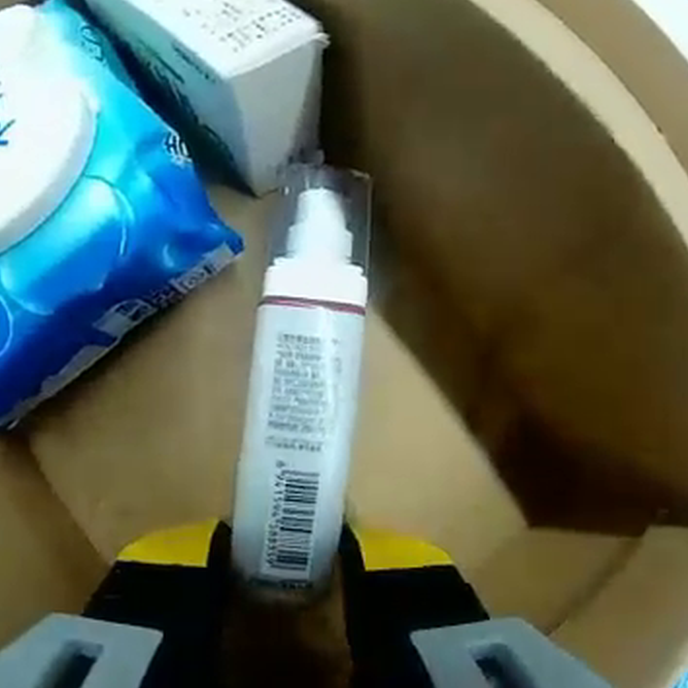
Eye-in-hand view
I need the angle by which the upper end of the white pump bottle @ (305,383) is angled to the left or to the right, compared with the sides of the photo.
To the right by 7°

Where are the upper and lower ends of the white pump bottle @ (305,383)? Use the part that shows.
(327,166) and (276,599)

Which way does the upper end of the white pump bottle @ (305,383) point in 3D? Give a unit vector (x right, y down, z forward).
x=0.09, y=-0.98, z=0.19

